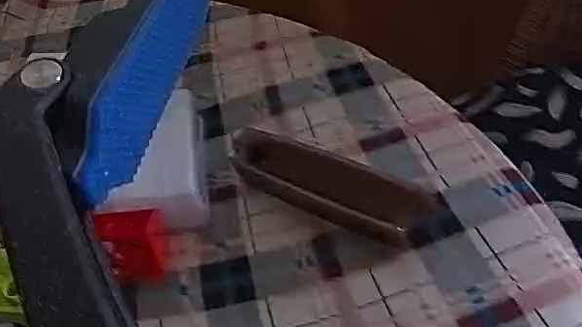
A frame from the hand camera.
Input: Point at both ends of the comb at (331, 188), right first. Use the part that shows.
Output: (433, 226) and (232, 142)
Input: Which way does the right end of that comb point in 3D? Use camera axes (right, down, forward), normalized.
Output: [0.70, 0.33, -0.64]
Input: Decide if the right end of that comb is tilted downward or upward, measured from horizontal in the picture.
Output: down
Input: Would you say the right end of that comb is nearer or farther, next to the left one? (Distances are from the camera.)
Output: nearer
